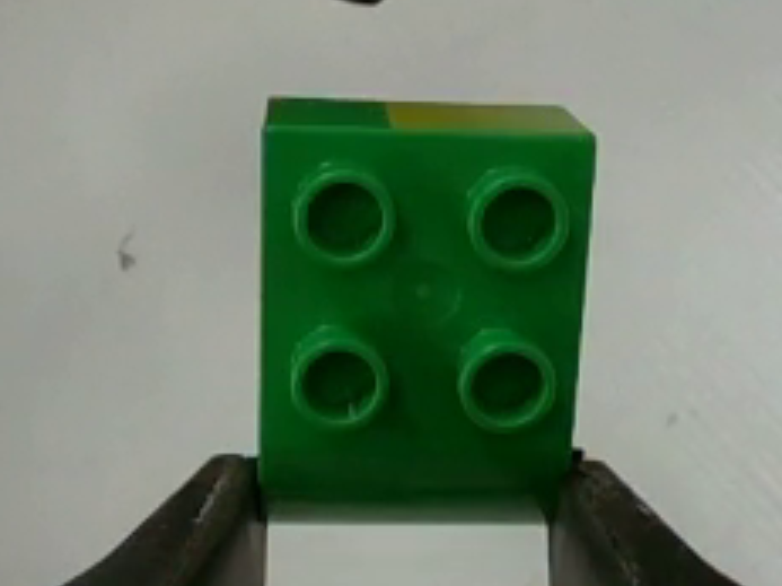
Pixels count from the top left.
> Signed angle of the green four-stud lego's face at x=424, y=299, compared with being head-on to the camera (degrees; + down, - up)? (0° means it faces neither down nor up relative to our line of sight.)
14
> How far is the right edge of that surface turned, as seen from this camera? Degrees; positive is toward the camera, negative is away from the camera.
-4
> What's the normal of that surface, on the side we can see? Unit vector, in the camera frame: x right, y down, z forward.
x=0.04, y=0.24, z=-0.97
